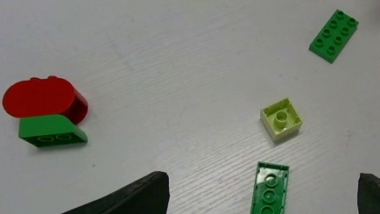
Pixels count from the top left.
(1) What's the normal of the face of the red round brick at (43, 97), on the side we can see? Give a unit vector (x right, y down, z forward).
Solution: (-0.13, -0.38, -0.92)
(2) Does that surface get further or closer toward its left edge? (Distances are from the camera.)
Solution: further
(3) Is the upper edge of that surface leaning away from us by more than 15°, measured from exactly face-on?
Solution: yes
